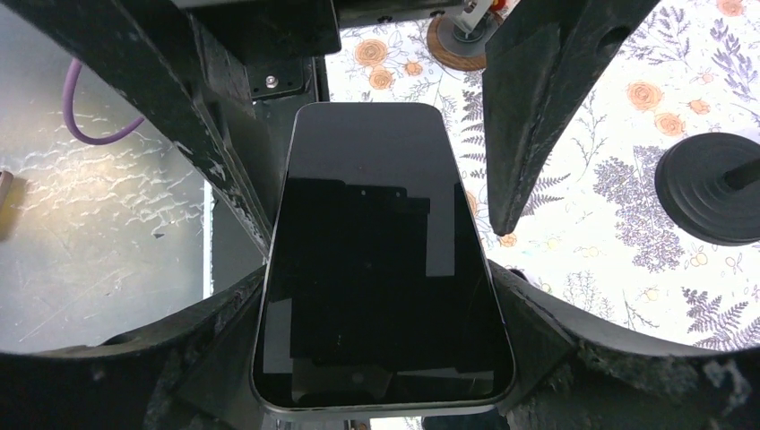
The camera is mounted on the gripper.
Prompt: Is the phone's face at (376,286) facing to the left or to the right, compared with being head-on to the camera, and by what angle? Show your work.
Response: Normal (right, down, forward): [0.02, -0.66, -0.75]
Result: right by 1°

